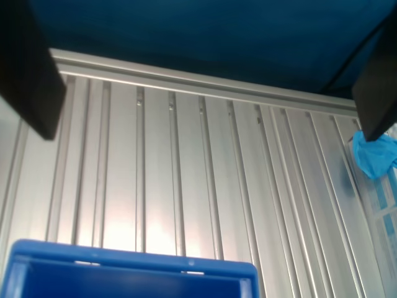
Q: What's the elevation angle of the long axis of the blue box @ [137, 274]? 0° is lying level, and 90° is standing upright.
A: 8 degrees
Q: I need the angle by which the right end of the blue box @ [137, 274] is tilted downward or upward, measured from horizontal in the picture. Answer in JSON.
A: {"direction": "down", "degrees": 3}
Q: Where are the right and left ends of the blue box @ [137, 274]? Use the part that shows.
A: [258, 279] and [5, 268]
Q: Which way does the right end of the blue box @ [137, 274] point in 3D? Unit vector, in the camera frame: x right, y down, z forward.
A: [0.98, 0.10, 0.16]
